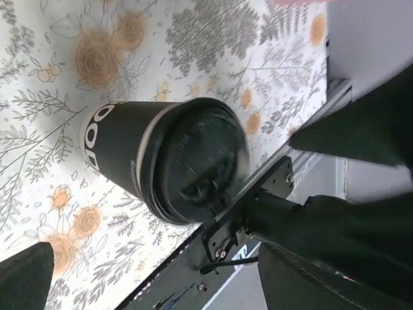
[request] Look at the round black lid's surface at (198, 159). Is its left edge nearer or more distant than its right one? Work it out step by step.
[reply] Normal (right, down, forward): x=0.70, y=0.22, z=-0.67
Result: Nearer
